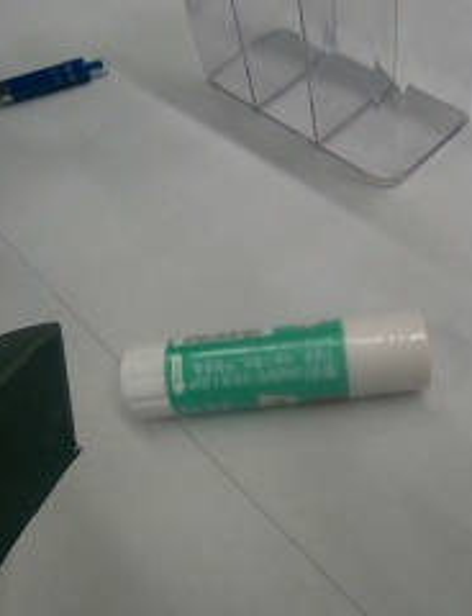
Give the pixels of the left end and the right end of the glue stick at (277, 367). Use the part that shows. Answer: (122, 388) and (428, 347)
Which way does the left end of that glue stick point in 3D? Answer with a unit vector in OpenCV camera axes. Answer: (-0.98, 0.14, 0.16)
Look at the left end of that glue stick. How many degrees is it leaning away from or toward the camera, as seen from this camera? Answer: 6 degrees away
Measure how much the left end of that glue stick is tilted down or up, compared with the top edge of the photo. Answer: 8 degrees down
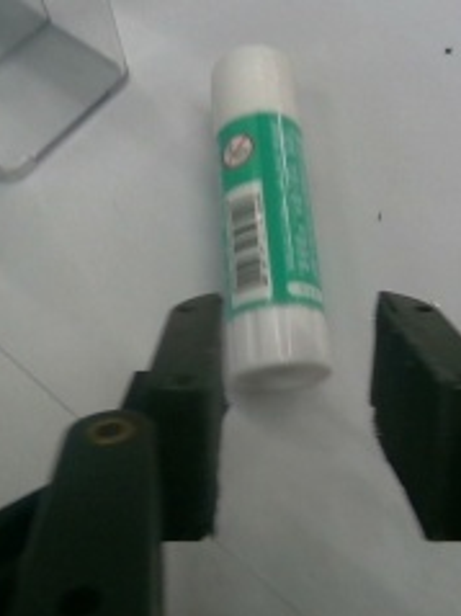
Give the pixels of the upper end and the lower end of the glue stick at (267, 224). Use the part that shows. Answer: (249, 47) and (283, 389)
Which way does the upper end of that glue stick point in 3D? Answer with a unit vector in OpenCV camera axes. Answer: (-0.07, -0.95, 0.31)
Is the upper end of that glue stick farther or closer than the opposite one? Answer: farther
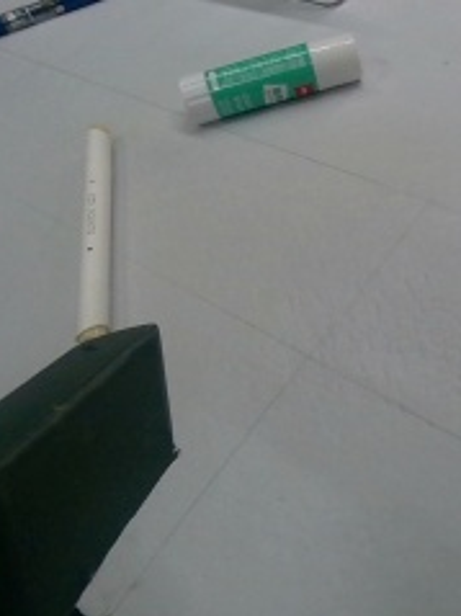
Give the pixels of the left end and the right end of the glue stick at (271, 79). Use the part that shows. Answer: (183, 106) and (357, 54)
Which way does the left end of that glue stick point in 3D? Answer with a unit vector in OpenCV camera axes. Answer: (-0.93, 0.31, 0.21)
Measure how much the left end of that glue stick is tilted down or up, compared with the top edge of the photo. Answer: 17 degrees down
